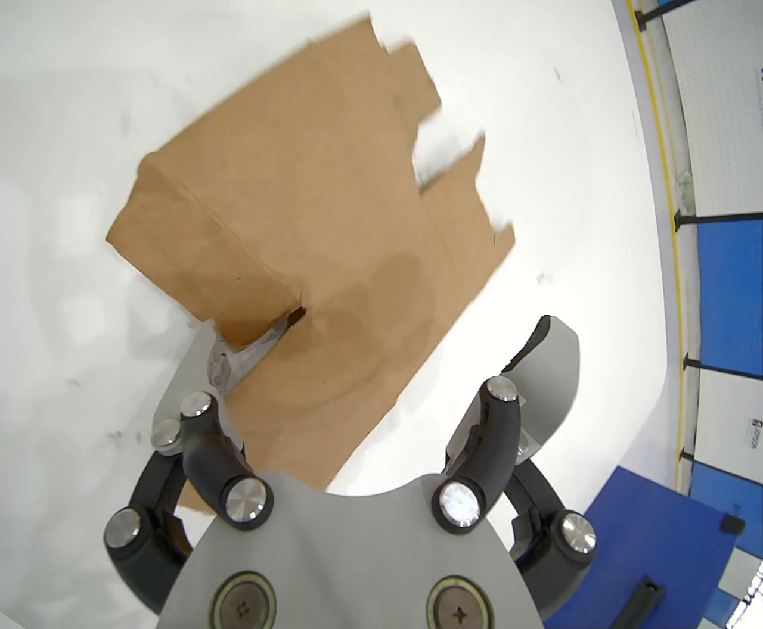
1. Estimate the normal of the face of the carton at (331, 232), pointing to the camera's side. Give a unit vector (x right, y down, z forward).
x=0.51, y=0.13, z=-0.85
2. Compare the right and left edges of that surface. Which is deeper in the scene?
right
